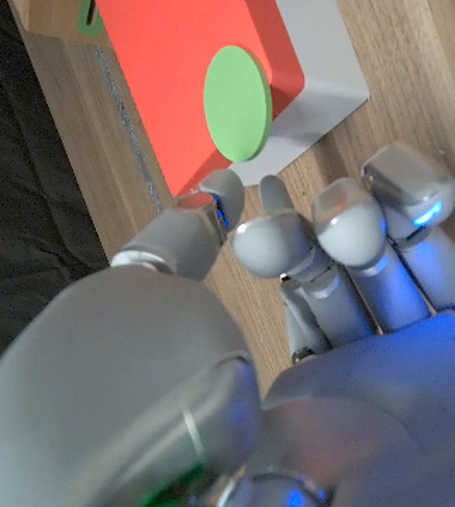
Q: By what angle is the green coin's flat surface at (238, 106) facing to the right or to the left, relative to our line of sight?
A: left by 50°
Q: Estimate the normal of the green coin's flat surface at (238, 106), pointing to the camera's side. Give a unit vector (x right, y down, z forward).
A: [-0.79, 0.24, -0.57]
